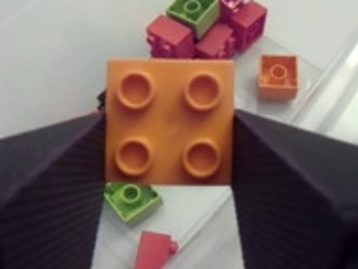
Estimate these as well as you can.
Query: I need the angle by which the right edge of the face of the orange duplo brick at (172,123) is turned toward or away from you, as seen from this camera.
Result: Away from me by 1 degree
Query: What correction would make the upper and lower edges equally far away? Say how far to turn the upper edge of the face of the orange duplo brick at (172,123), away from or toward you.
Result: Turn it away from me by 4 degrees
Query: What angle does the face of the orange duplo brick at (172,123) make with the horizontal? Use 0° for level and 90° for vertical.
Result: 31 degrees
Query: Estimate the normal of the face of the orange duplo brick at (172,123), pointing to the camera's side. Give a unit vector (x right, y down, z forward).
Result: (0.03, 0.10, -0.99)
